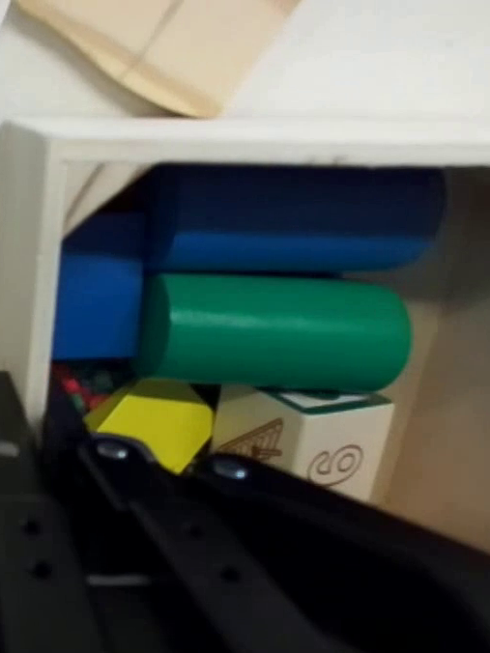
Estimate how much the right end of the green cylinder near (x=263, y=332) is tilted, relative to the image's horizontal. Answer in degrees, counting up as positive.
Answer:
-4
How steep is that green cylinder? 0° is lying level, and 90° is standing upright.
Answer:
1 degree.
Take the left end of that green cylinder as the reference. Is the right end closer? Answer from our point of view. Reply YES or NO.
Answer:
NO
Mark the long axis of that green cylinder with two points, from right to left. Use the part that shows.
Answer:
(x=410, y=342) and (x=138, y=324)
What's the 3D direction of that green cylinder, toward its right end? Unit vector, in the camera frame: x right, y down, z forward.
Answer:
x=0.90, y=0.07, z=0.44
